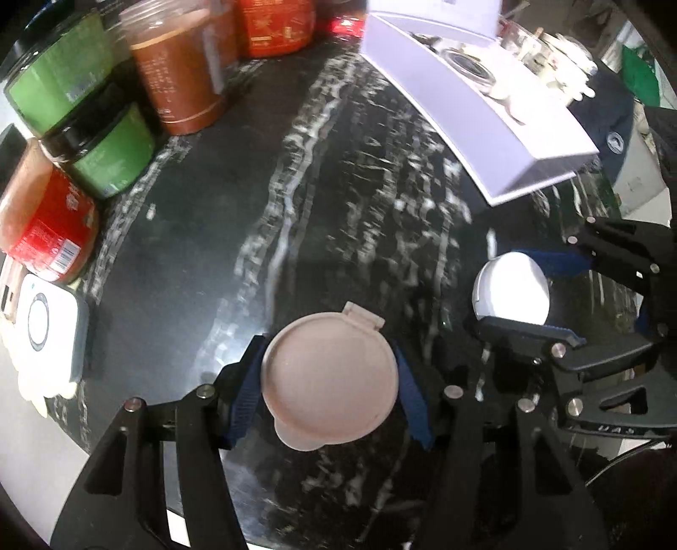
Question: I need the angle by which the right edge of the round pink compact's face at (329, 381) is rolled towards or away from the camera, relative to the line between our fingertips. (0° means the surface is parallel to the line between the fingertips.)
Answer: 2 degrees away.

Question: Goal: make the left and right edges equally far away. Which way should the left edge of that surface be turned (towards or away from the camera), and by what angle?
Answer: Turn it 2 degrees away from the camera.

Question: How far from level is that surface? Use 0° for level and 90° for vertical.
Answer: 5 degrees.

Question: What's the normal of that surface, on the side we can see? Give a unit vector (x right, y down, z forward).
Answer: x=0.07, y=-0.34, z=-0.94

